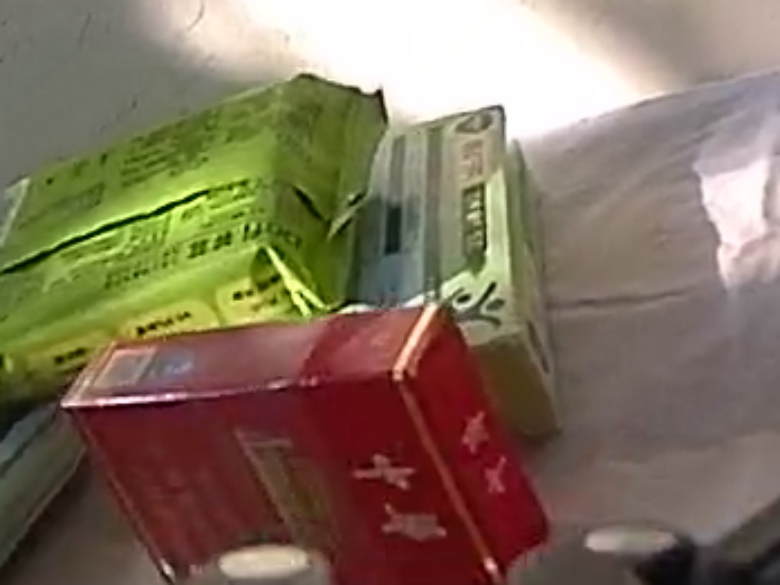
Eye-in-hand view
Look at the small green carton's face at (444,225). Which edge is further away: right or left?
left
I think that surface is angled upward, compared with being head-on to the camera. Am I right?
yes
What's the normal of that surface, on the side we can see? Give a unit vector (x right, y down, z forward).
(-0.34, -0.82, -0.46)
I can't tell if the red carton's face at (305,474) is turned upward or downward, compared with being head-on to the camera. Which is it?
down
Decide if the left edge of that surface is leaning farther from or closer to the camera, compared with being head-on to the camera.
farther
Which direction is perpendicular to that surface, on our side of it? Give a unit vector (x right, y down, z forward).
(-0.35, 0.56, -0.75)
